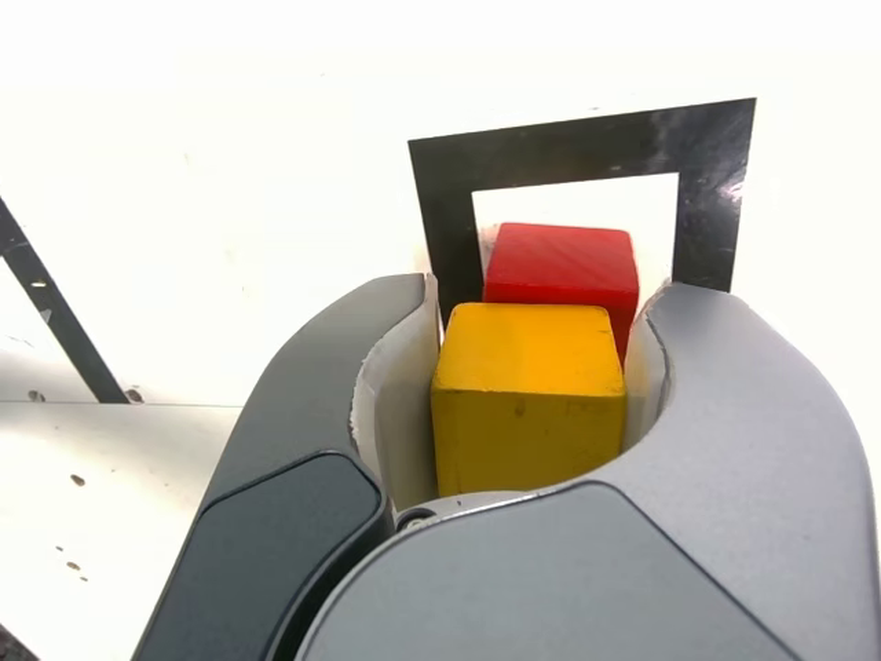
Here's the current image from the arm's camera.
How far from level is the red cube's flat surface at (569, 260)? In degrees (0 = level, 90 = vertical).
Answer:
89°
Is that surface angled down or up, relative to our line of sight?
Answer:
up
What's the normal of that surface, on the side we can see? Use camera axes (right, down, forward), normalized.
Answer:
(-0.02, -0.84, -0.54)
